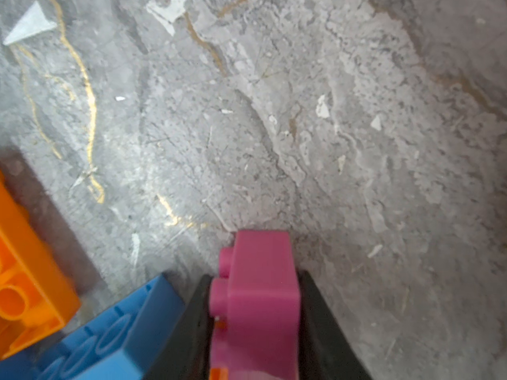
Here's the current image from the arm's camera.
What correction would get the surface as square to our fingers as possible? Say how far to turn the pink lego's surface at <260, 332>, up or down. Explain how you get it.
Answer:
Normal (right, down, forward): (-0.01, 0.23, -0.97)
Fingers: (-0.02, -0.61, 0.79)
Result: turn it 24° down
